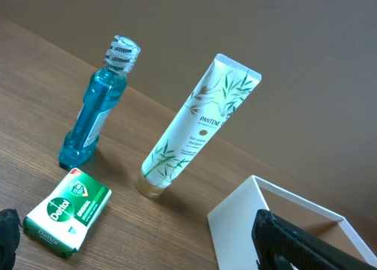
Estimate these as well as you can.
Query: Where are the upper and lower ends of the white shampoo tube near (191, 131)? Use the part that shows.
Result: (243, 63) and (142, 193)
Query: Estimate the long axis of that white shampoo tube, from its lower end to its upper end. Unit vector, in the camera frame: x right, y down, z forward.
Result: (0.58, -0.76, -0.31)
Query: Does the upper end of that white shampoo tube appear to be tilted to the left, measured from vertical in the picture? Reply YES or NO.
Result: NO
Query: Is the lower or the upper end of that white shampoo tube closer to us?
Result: the upper end
